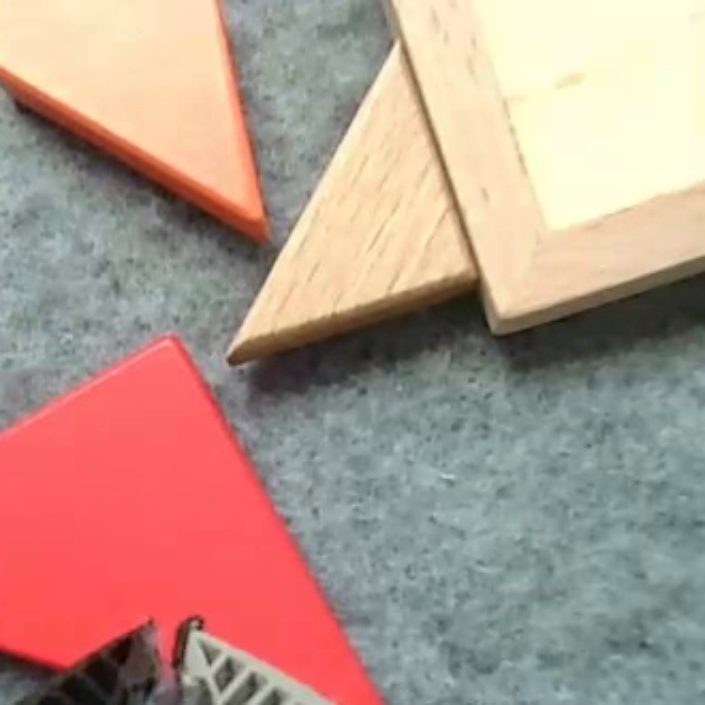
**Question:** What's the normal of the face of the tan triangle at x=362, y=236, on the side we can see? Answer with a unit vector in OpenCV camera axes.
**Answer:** [0.01, -0.26, -0.96]

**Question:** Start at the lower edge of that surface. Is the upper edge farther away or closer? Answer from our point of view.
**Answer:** farther away

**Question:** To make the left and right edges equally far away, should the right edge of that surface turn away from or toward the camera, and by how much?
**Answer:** turn it toward the camera by 1 deg

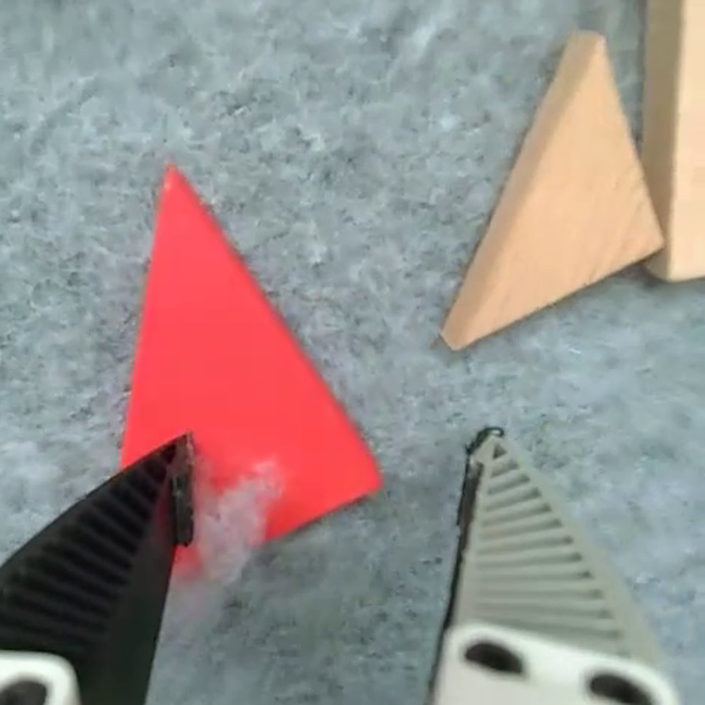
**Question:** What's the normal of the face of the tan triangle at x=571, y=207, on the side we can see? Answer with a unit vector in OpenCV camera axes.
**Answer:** [0.22, 0.44, -0.87]

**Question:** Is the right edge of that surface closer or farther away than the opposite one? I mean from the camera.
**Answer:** farther away

